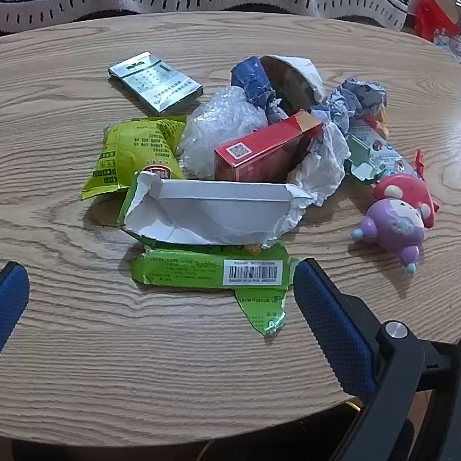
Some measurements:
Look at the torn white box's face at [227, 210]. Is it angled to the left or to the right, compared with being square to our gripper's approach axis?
to the left
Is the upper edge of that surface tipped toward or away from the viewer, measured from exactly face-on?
toward the viewer
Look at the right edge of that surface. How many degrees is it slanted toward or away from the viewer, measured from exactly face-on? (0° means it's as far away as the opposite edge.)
3 degrees toward the viewer
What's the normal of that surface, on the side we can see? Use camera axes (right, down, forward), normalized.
x=-0.05, y=0.24, z=-0.97
